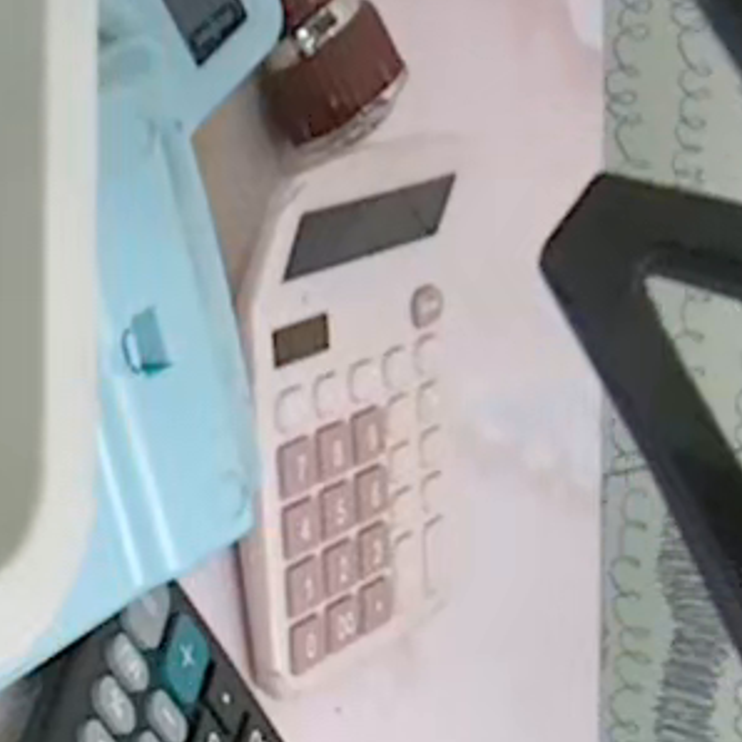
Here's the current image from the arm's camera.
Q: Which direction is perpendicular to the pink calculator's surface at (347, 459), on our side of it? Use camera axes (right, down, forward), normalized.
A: (0.87, -0.02, -0.49)
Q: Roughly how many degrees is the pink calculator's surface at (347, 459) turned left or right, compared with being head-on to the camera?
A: right by 60°
